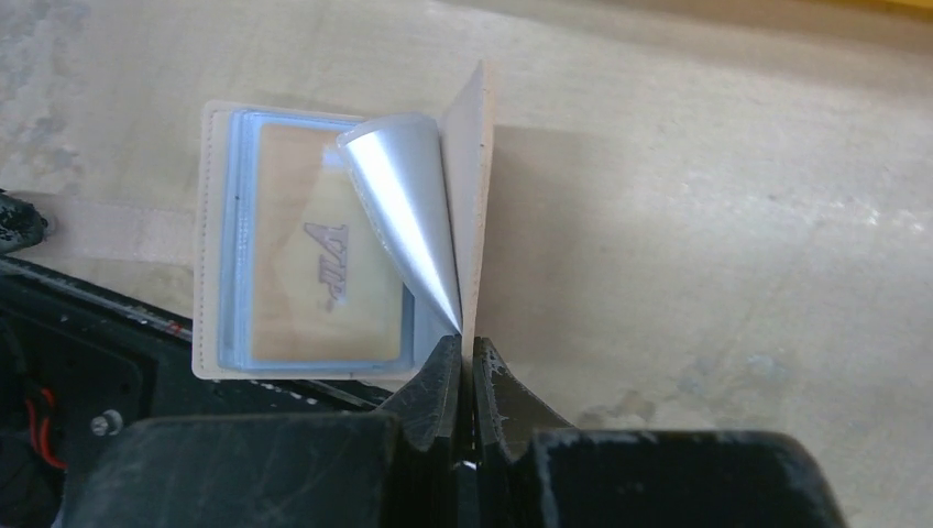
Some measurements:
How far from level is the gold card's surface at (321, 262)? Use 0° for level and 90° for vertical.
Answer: 28°.
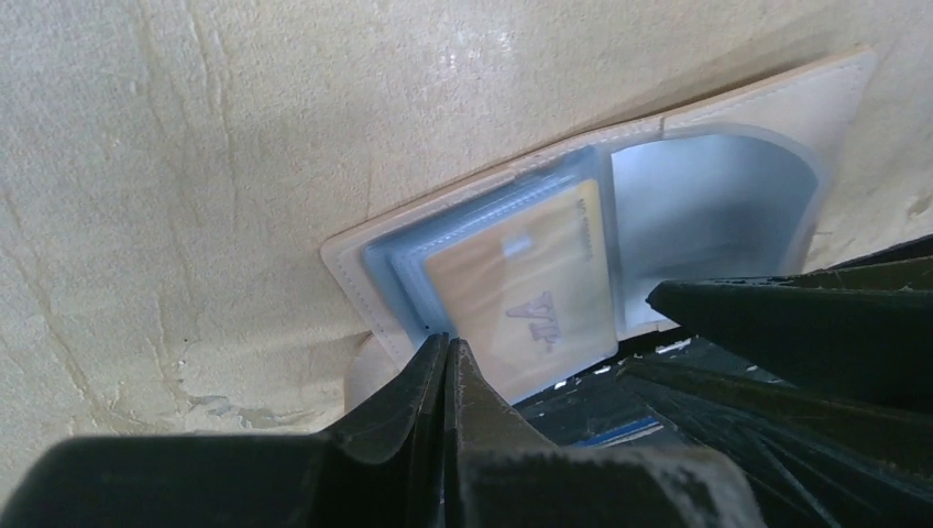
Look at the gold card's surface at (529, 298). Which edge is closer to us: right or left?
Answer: Left.
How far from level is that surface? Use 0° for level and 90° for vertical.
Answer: 3°.
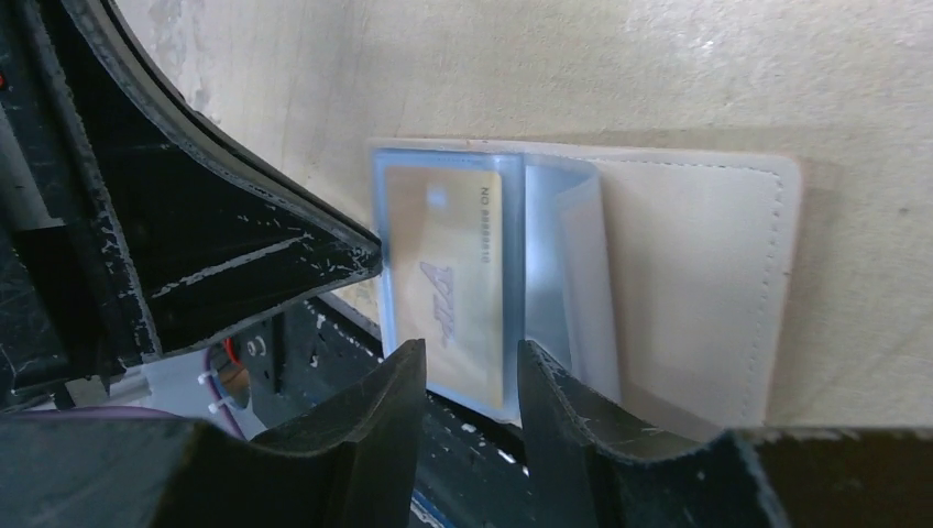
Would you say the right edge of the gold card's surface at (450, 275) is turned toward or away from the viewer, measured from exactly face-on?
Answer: Toward.
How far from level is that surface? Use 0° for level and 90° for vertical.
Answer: 4°.
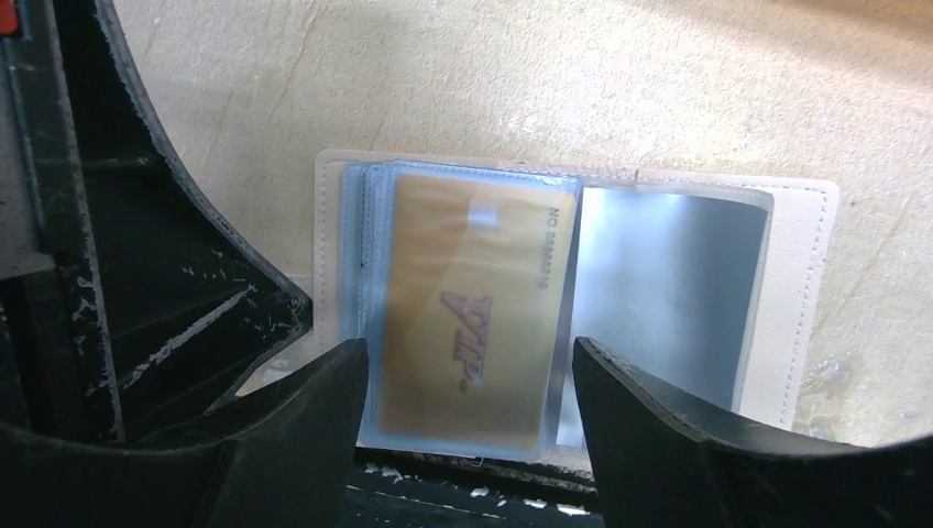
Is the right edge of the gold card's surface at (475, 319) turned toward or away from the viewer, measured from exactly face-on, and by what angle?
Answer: 2° away.
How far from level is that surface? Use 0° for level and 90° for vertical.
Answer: 4°.
